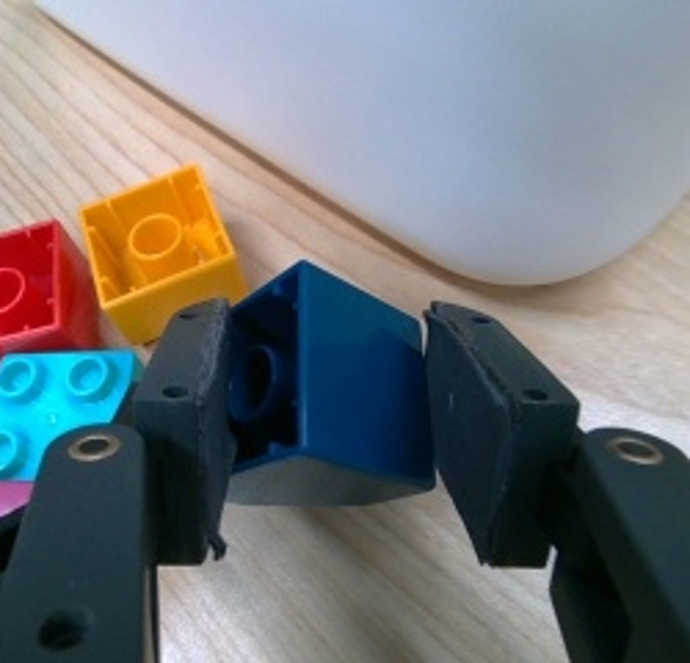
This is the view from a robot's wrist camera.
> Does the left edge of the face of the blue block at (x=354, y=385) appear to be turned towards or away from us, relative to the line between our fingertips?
Towards.
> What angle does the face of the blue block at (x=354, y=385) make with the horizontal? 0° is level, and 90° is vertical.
46°.
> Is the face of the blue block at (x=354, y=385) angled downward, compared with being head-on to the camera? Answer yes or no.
No.
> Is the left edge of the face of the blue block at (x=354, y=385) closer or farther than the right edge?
Closer.
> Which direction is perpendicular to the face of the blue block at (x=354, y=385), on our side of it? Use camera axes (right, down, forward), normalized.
x=0.68, y=-0.38, z=-0.62
